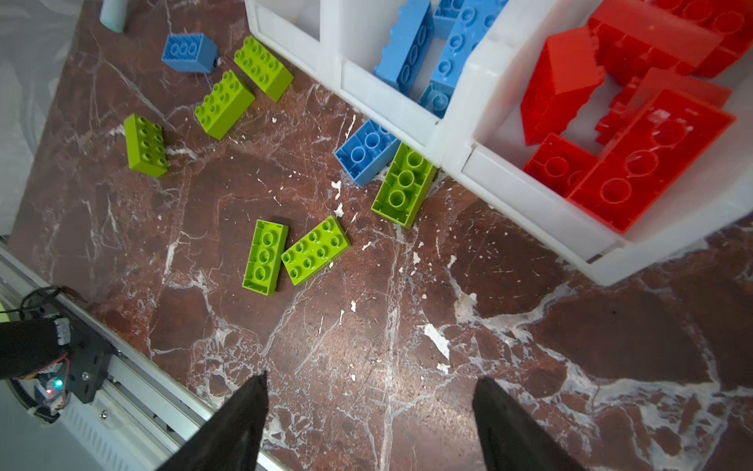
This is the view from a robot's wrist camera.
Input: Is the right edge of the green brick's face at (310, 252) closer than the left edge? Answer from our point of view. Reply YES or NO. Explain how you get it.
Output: Normal (right, down, forward): [-0.29, -0.12, -0.95]
Result: YES
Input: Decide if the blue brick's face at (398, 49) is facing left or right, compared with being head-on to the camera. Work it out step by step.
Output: Normal (right, down, forward): [-0.27, -0.11, -0.96]
Result: Left
